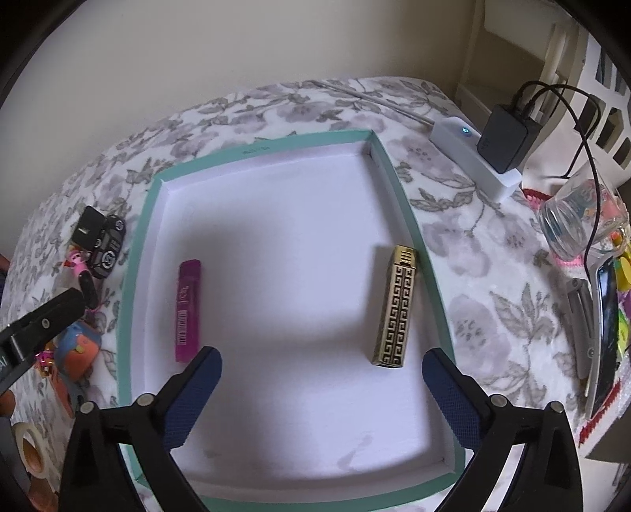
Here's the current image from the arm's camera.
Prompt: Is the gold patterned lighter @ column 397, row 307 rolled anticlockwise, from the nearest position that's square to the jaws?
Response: no

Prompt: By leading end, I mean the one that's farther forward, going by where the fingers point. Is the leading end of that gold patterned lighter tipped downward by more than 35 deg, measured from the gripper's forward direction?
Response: no

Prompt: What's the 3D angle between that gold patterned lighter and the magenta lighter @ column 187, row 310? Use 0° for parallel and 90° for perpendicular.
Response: 22 deg

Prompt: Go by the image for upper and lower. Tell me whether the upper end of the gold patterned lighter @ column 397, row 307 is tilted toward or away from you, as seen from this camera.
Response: away

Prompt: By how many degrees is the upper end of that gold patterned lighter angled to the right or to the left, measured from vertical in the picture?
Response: right by 8 deg

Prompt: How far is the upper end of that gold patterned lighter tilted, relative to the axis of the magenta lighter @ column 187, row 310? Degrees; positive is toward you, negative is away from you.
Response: -6

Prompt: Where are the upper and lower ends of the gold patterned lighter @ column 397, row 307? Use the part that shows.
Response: column 404, row 245 and column 386, row 367

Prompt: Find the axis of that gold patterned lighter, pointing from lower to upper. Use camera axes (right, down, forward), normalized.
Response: (0.25, -0.87, 0.43)

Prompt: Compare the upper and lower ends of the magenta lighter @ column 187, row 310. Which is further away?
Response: upper

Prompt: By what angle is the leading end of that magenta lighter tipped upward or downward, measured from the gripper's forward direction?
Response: up by 53 deg

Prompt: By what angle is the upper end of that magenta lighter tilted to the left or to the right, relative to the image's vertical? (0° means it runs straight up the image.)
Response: right by 2 deg

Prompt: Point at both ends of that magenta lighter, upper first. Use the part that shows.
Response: column 191, row 258 and column 188, row 363

